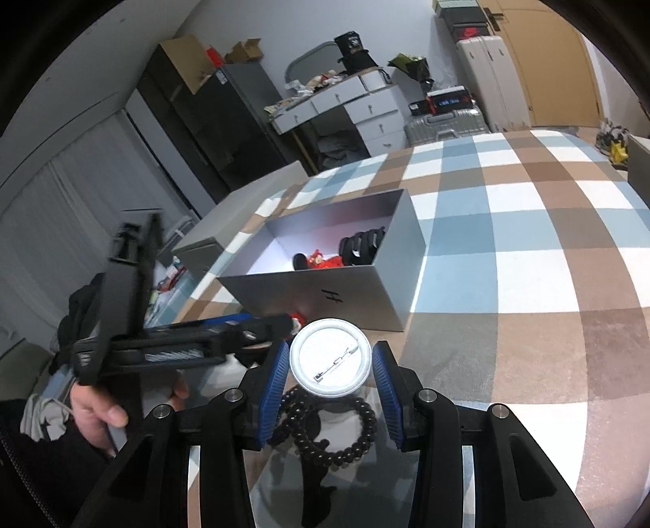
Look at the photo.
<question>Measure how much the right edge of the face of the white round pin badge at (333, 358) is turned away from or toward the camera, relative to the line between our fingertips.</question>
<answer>0°</answer>
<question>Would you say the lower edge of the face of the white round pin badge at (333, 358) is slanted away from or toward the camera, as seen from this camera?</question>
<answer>Toward the camera</answer>
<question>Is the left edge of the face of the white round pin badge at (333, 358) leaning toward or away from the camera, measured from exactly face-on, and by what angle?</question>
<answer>0°</answer>
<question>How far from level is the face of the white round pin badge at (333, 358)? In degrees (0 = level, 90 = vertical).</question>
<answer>34°</answer>
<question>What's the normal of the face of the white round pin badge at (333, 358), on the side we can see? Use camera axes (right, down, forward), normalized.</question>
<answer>(-0.02, -0.52, -0.85)</answer>
